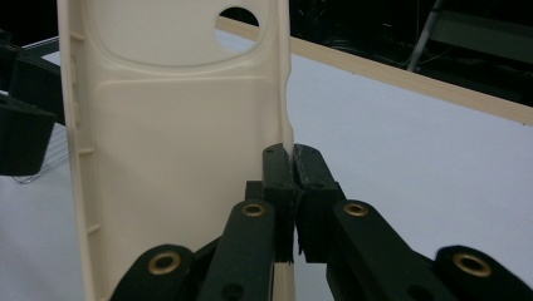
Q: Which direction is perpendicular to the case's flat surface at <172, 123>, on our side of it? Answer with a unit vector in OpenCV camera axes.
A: (0.00, 0.08, -1.00)
